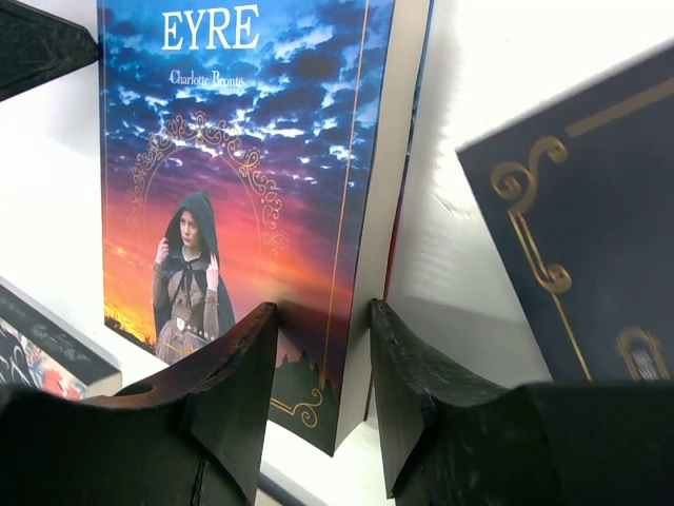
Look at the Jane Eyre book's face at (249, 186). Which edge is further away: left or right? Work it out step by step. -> Normal (right, down, forward): [-0.55, 0.15, -0.82]
Result: The left edge
